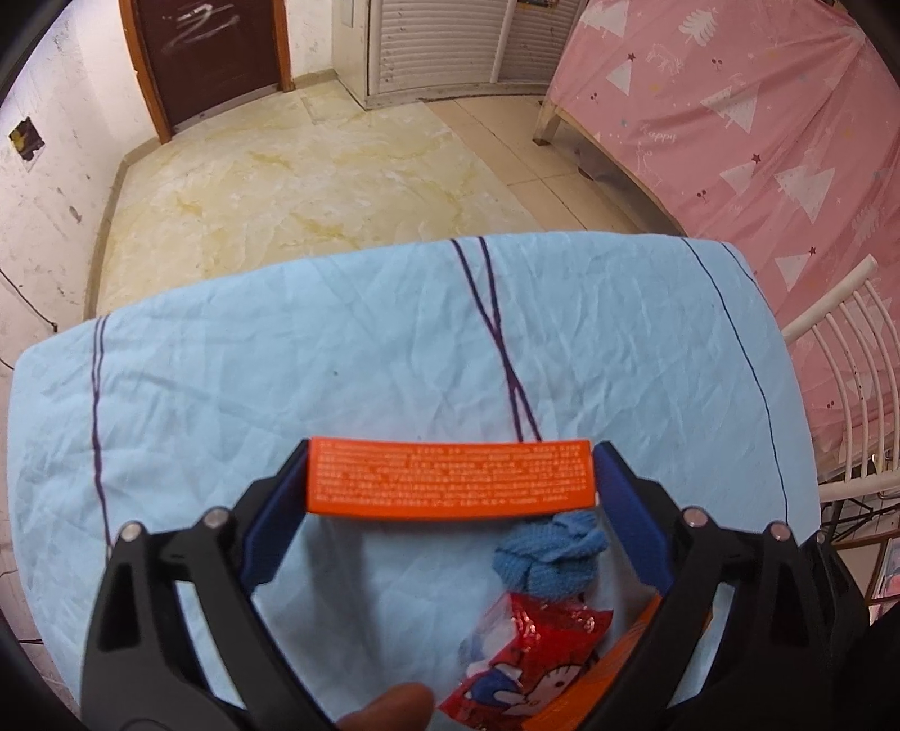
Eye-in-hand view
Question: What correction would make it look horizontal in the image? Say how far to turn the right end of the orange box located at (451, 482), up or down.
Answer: 0°

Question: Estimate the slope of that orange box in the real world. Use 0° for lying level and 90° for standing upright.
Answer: 2°

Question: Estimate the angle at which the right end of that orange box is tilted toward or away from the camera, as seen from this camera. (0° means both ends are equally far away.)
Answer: away by 7°

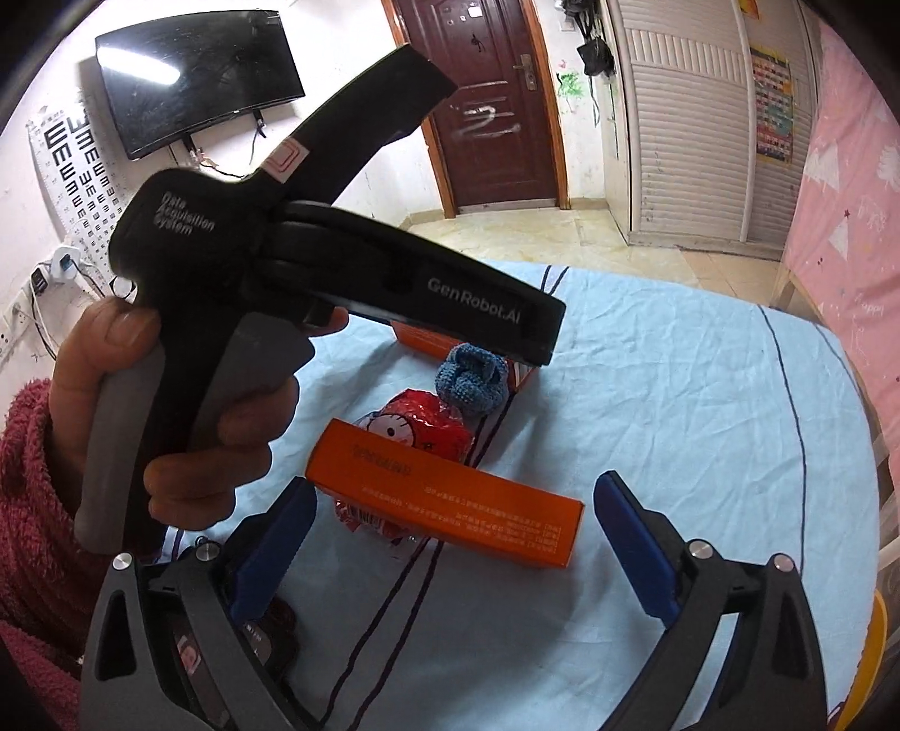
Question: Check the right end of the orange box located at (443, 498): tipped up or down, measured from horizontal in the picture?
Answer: down

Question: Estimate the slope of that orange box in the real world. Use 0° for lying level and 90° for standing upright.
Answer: 20°

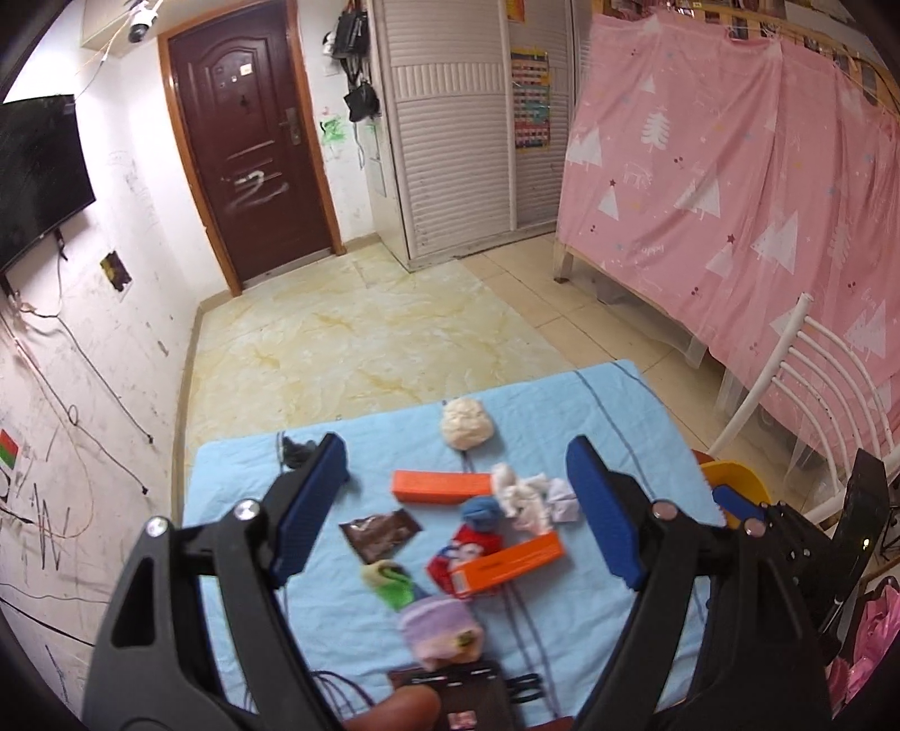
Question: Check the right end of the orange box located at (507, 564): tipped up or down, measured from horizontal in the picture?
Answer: up

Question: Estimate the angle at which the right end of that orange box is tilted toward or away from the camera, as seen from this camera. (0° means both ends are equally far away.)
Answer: away by 28°

